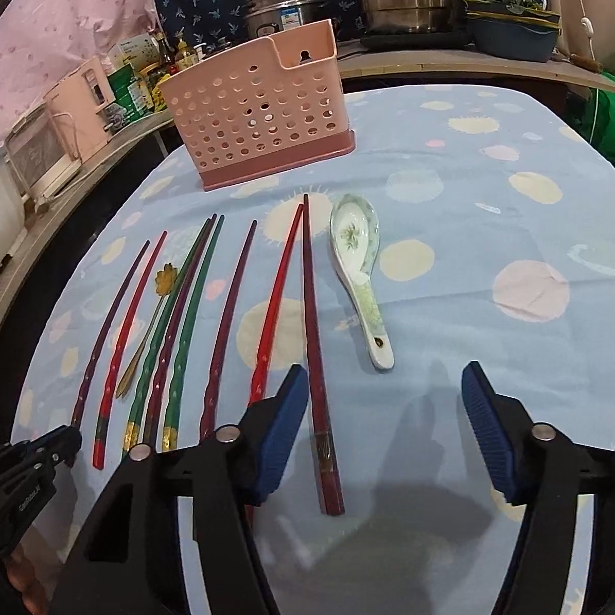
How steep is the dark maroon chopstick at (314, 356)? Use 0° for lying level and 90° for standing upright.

0 deg

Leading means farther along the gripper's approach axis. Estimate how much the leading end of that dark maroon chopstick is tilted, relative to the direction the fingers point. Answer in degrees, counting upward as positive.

34

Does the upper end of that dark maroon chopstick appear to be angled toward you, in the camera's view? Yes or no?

no

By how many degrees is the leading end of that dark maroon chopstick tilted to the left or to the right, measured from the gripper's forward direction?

14 deg left

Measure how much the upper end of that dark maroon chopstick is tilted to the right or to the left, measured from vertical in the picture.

5 deg left

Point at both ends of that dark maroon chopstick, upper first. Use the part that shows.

(306, 194) and (336, 515)

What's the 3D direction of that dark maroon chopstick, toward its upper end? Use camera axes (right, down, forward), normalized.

(-0.04, -0.77, 0.63)

